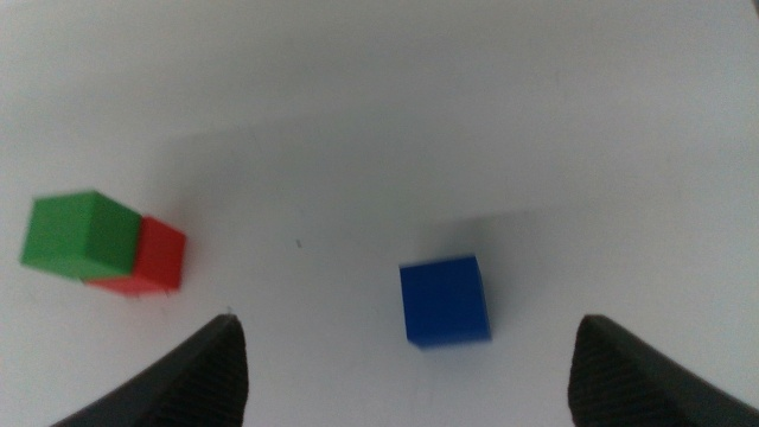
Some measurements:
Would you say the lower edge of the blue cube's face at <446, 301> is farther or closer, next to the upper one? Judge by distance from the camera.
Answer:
Closer.
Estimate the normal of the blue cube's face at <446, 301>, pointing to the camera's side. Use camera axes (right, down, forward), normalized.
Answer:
[-0.23, -0.32, -0.92]
